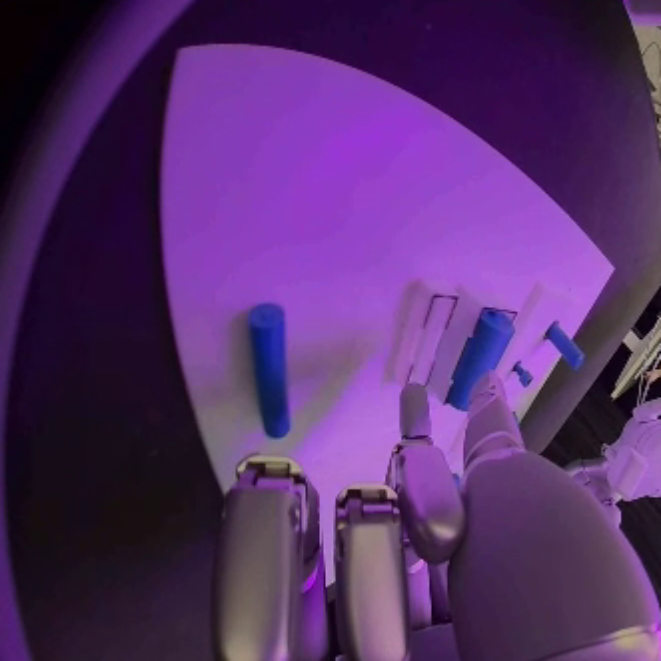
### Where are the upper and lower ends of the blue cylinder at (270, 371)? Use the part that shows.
(266, 303) and (279, 437)

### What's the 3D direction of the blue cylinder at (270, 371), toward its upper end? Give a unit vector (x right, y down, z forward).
[0.06, -0.86, -0.51]

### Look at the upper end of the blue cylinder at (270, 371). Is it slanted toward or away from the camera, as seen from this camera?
Toward.

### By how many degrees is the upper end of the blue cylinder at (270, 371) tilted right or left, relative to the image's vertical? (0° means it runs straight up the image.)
6° left.

